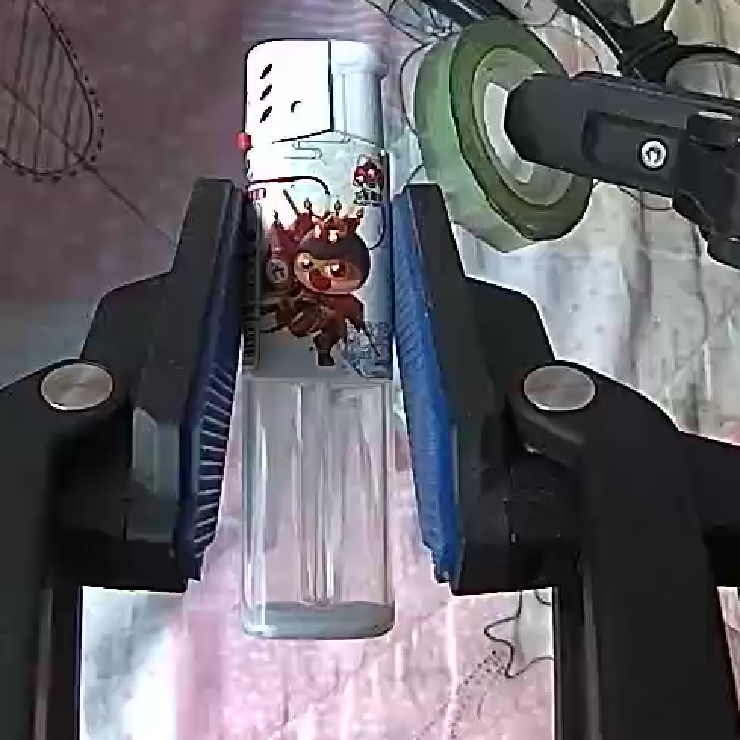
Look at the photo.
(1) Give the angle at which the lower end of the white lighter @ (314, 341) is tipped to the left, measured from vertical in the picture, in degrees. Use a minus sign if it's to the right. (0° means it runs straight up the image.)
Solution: 2
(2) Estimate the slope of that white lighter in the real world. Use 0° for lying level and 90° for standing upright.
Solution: 9°
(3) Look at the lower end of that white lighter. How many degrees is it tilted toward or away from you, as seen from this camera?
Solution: toward by 5°
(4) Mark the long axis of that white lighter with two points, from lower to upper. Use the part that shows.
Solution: (303, 638) and (324, 40)
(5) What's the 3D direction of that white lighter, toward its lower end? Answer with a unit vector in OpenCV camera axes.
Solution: x=-0.02, y=1.00, z=-0.05
